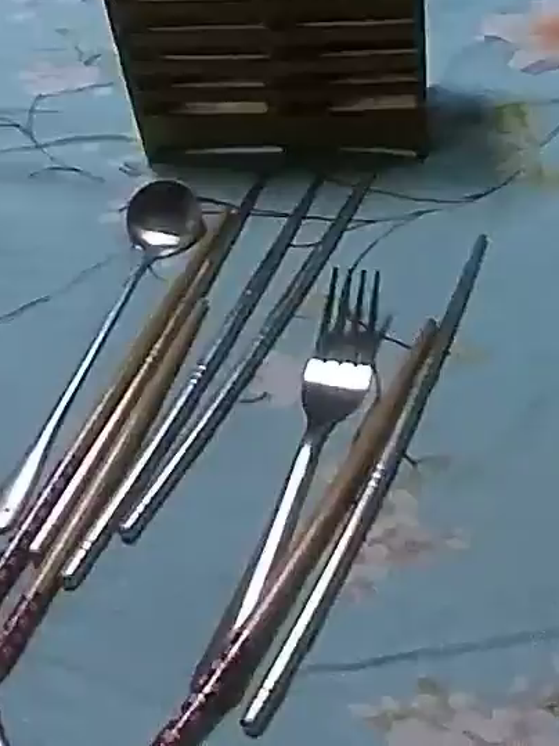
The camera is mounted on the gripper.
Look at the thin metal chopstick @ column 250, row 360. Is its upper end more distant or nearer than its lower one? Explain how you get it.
Ends: upper column 372, row 173; lower column 122, row 537
Axis, lower to upper (right, down, forward): x=0.45, y=-0.74, z=0.50
Result: More distant

